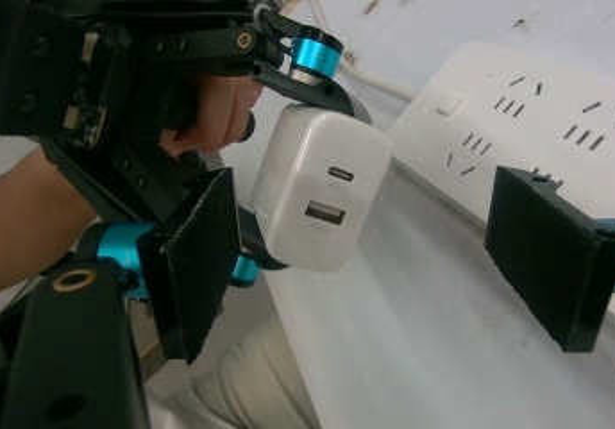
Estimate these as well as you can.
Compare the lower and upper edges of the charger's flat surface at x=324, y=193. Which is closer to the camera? Upper
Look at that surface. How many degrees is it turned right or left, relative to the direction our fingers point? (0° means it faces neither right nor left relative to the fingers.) 7° right
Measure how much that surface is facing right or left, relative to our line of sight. 7° right
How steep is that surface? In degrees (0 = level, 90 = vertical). 64°
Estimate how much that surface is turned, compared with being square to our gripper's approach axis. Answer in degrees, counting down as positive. 0
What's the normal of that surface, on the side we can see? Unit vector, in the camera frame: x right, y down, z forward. (0.07, 0.31, -0.95)
